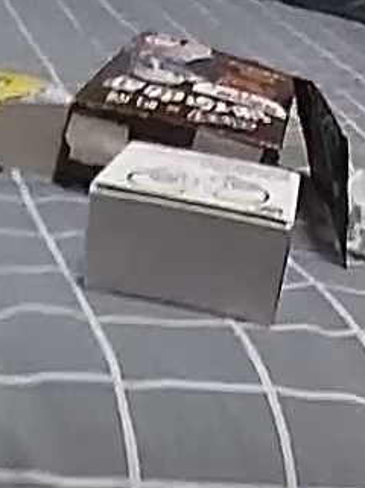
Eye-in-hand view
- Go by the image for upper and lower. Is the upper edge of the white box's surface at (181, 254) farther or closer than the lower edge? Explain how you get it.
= Normal (right, down, forward): [-0.13, 0.31, -0.94]
Result: Closer.
